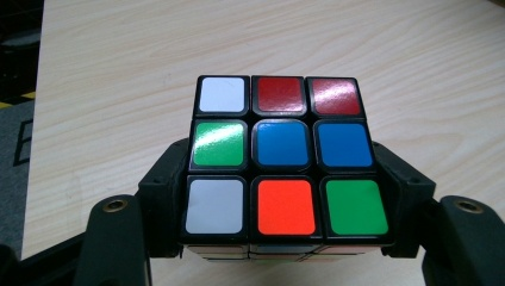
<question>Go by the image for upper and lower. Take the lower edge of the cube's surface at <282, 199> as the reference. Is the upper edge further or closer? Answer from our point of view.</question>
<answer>Further</answer>
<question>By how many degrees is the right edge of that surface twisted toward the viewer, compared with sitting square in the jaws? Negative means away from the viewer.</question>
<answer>0</answer>
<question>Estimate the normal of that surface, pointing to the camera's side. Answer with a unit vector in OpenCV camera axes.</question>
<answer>[0.00, -0.51, -0.86]</answer>
